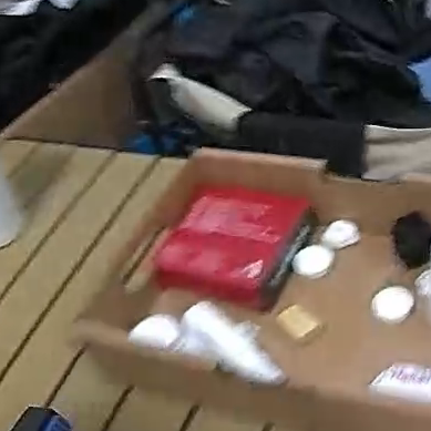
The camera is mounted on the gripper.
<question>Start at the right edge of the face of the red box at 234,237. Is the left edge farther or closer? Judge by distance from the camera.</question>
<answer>farther</answer>
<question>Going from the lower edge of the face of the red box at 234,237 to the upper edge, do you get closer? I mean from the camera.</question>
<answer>nope</answer>
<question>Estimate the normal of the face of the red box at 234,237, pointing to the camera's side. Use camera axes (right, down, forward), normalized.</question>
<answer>[-0.22, -0.73, -0.65]</answer>
